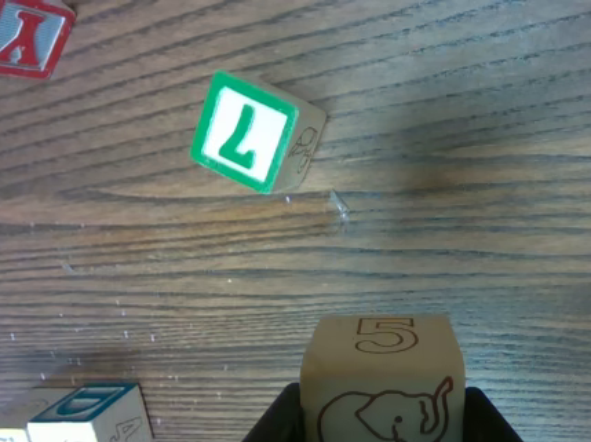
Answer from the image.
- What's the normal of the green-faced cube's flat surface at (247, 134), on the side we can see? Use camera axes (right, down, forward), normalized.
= x=-0.33, y=0.19, z=-0.92
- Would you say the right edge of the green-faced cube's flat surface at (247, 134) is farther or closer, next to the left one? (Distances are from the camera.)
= closer
